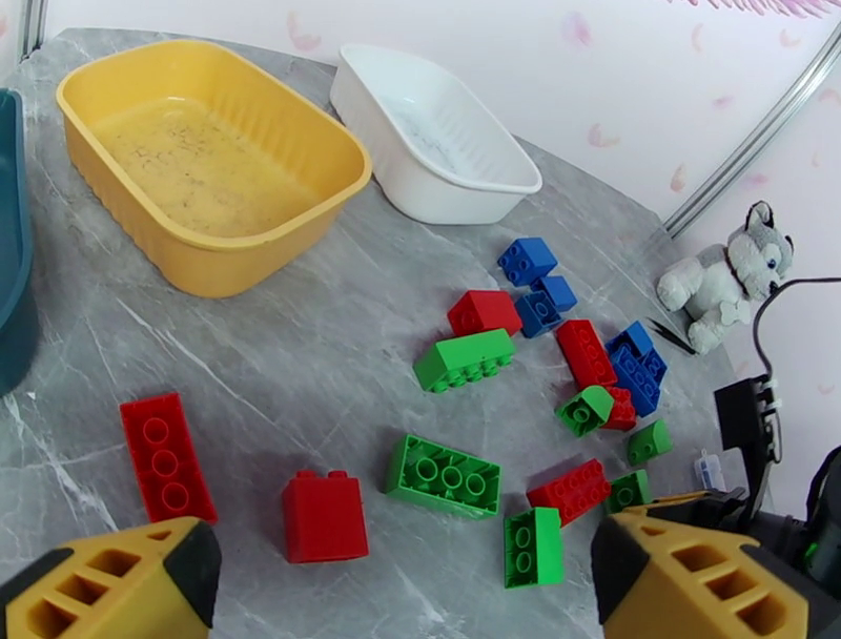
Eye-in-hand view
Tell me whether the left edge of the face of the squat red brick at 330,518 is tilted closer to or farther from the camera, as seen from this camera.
Closer
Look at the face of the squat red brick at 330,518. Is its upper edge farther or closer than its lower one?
Farther
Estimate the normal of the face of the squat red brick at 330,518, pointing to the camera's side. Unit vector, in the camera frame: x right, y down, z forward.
[0.46, -0.54, -0.70]
